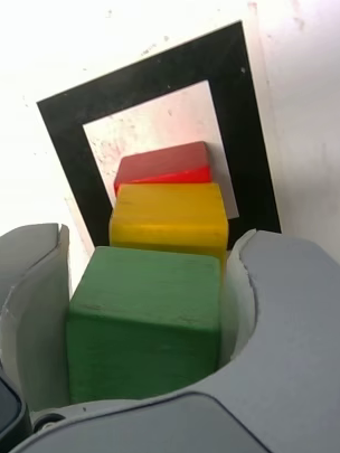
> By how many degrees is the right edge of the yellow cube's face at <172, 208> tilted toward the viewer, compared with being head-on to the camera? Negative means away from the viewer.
0
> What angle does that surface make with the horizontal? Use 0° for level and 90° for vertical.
85°
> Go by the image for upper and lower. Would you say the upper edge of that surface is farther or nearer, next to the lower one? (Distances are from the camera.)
Farther
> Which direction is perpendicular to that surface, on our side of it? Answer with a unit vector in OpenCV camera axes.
(0.00, -0.87, -0.50)
